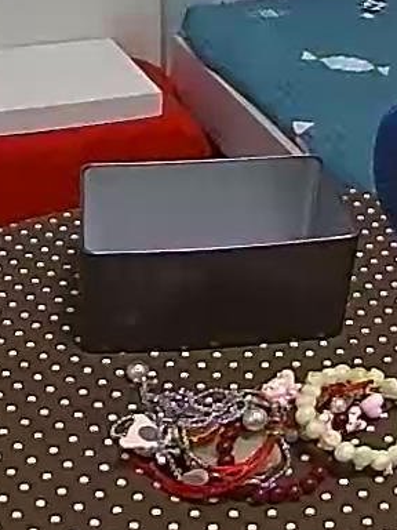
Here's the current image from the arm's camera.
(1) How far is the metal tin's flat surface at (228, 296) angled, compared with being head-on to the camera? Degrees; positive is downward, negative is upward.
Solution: 38
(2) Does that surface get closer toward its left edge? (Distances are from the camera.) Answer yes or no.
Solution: yes
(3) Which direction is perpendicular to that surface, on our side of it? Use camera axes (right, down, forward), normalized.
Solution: x=0.12, y=0.58, z=-0.81
